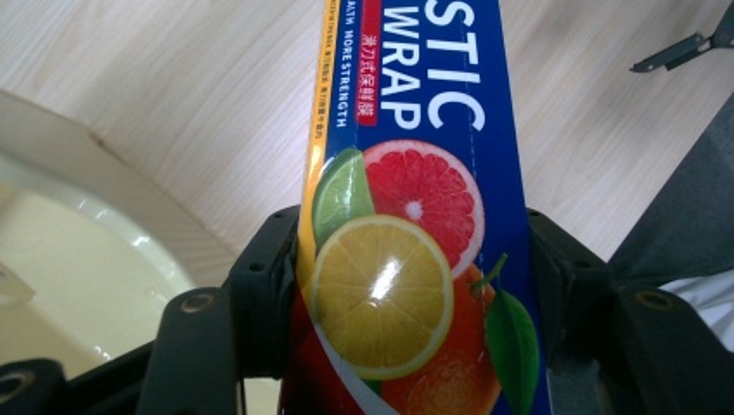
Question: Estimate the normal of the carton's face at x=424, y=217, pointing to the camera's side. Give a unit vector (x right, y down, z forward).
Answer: (0.04, -0.34, -0.94)

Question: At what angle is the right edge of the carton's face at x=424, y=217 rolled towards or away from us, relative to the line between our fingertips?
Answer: Away by 2°.

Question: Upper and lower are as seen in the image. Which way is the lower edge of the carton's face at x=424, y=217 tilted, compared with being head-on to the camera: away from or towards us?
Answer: Towards.

